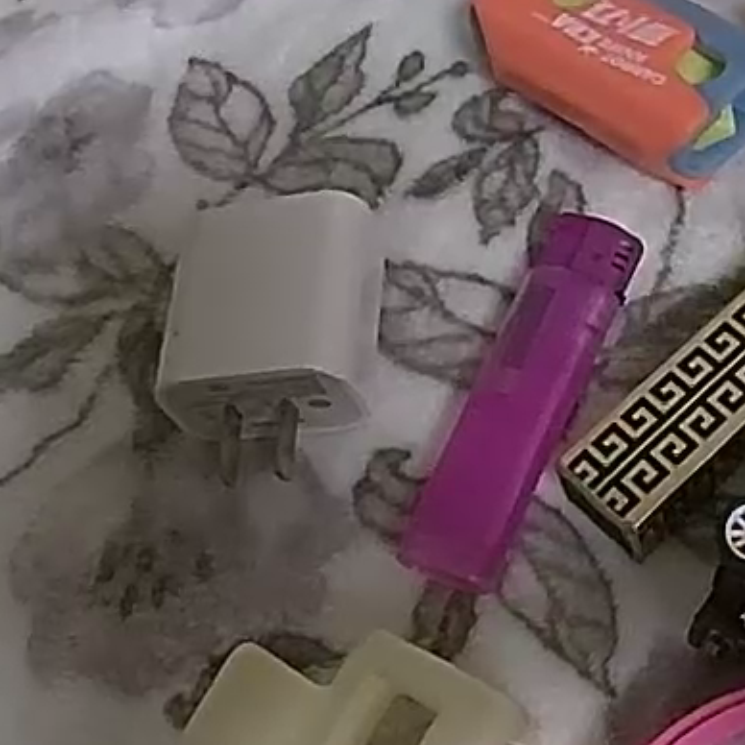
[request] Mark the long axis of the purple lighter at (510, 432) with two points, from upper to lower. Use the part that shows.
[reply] (610, 221) and (413, 644)
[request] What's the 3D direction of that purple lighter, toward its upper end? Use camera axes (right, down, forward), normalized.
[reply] x=0.43, y=-0.85, z=0.29
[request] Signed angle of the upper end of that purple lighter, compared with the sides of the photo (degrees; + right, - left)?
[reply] 25
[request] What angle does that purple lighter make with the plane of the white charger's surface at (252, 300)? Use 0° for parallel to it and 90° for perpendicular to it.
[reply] 1°
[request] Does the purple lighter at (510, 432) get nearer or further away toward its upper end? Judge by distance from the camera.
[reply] further away
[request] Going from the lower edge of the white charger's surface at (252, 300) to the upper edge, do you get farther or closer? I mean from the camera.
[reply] farther
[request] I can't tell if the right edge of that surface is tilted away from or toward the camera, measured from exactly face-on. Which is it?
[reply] toward
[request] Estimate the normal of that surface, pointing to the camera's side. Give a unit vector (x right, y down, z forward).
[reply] x=-0.31, y=-0.43, z=-0.85
